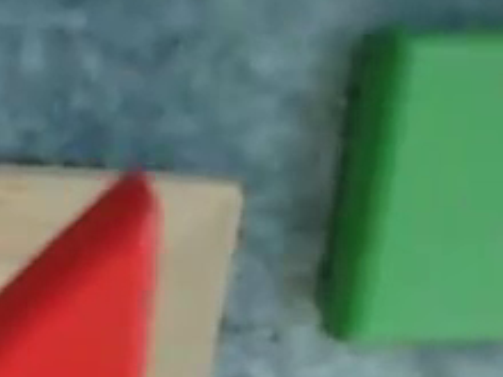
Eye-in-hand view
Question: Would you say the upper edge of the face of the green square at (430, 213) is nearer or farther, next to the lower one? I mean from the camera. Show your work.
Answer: Normal (right, down, forward): x=0.40, y=0.17, z=-0.90
Result: Nearer.

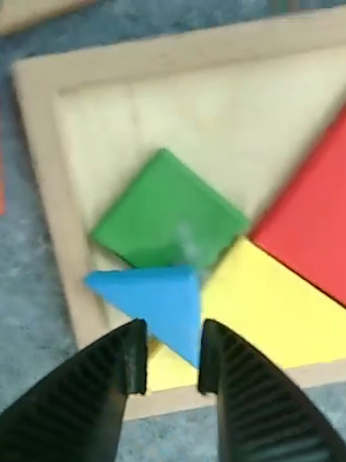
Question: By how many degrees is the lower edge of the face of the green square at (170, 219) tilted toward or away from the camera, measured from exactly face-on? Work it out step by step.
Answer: Normal (right, down, forward): x=0.02, y=0.20, z=-0.98
Result: Away by 10°.

